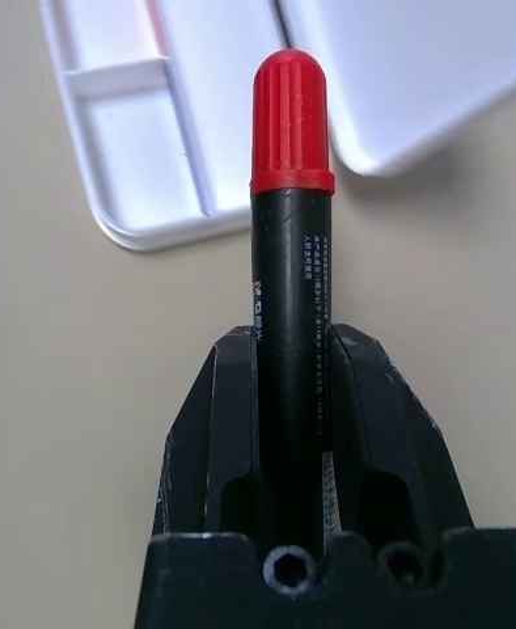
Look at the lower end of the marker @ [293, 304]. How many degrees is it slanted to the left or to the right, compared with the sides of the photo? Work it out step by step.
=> Ends: lower [298, 556]; upper [288, 50]
Result: to the right by 1°
